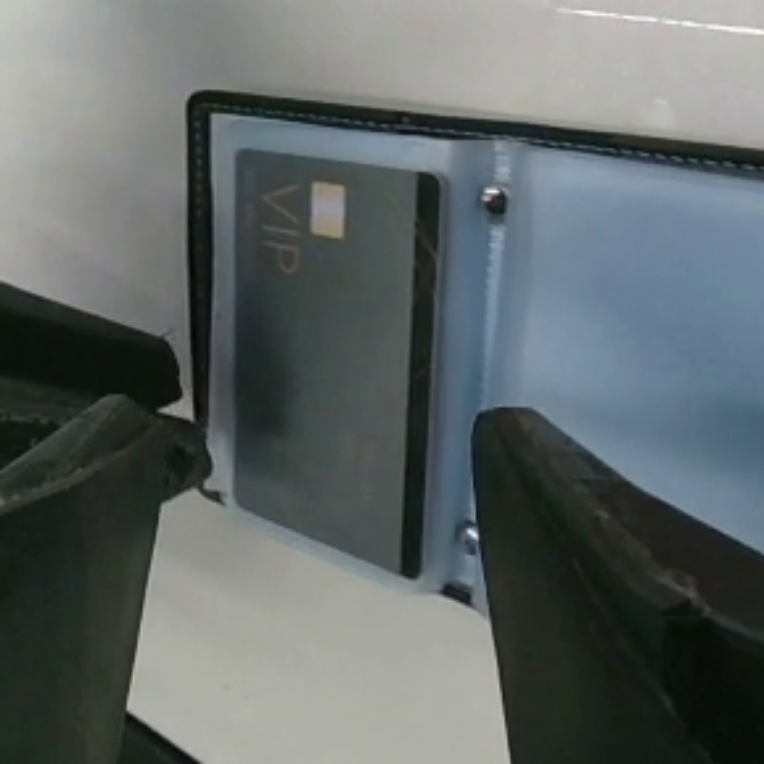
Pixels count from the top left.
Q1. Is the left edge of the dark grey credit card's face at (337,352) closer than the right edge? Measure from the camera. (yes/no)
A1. No

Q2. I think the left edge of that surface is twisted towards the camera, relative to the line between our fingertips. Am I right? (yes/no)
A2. No

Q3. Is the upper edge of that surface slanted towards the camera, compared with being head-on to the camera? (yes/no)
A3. Yes

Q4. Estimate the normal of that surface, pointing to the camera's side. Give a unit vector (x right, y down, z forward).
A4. [-0.59, 0.22, -0.78]

